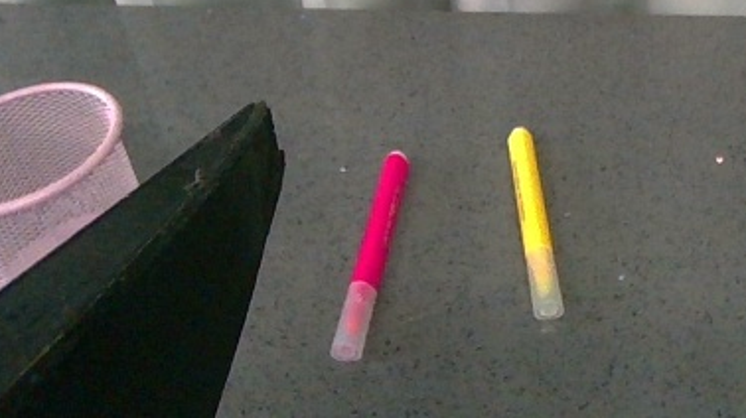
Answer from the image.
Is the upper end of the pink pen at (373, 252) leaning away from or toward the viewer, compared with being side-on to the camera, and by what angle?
37 degrees away.
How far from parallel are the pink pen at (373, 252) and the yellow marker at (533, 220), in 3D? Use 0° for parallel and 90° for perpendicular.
11 degrees.
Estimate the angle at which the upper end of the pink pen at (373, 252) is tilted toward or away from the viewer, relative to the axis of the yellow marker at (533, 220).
1 degree toward.
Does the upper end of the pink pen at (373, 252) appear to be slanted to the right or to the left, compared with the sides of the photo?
Right.
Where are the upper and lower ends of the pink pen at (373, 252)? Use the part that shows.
(399, 152) and (344, 361)
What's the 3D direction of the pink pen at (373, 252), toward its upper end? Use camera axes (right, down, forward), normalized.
[0.20, -0.75, 0.63]
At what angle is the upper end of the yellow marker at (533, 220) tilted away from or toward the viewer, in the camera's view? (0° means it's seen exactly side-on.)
40 degrees away.
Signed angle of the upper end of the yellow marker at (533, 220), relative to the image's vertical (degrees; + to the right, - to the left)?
-9
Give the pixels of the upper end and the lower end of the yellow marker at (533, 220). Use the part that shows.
(517, 127) and (549, 319)
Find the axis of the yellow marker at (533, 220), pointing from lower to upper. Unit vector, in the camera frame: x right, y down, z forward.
[0.01, -0.76, 0.65]
